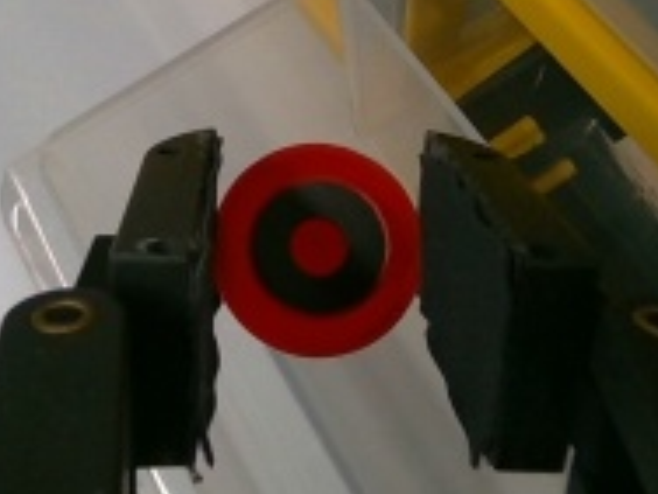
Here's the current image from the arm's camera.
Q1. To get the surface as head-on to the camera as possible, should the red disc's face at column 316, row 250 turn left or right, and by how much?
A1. turn it left by 6 degrees

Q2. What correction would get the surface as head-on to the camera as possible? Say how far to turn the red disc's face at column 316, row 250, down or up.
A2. turn it down by 3 degrees

